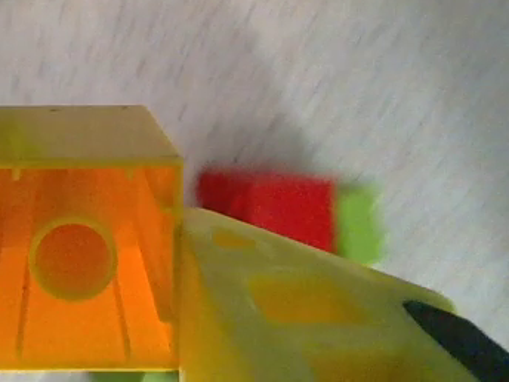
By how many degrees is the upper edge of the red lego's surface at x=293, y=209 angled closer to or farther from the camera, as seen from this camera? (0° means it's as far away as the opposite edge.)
Closer by 11 degrees
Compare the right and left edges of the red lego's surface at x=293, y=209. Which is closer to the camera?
Left
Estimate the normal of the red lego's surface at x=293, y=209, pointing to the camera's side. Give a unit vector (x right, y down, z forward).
x=0.58, y=0.13, z=-0.81
